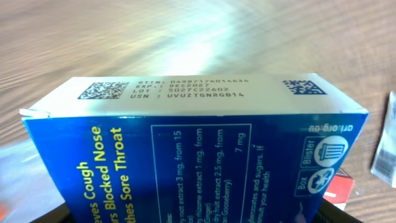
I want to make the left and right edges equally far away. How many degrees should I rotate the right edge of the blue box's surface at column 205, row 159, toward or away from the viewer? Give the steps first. Normal (right, down, forward): [0.02, 0.40, -0.92]
Result: turn it toward the viewer by 3°
